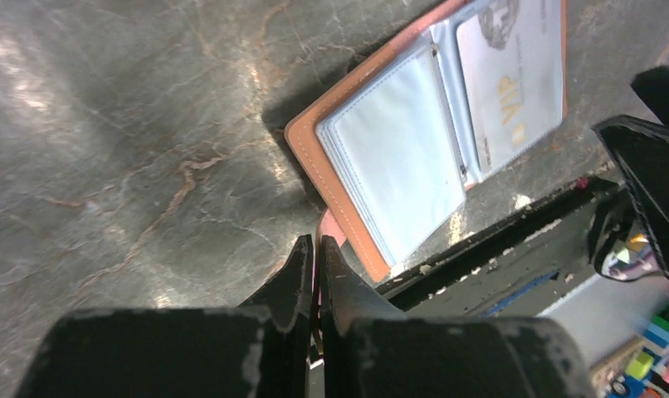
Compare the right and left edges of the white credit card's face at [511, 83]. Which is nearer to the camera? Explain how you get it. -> Normal (right, down, forward): x=0.50, y=0.39, z=-0.78
Result: left
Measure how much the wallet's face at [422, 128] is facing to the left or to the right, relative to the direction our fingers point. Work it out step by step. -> Normal (right, down, forward): x=0.50, y=0.36, z=-0.79
Fingers: x=-0.03, y=-0.77, z=0.64
Result: right by 31 deg
